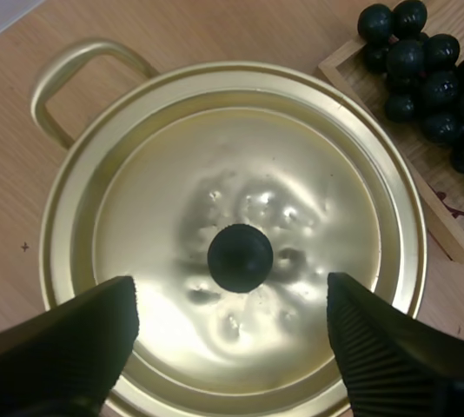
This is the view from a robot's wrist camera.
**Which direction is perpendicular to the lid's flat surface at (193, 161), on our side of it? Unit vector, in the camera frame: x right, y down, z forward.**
(-0.02, 0.00, -1.00)

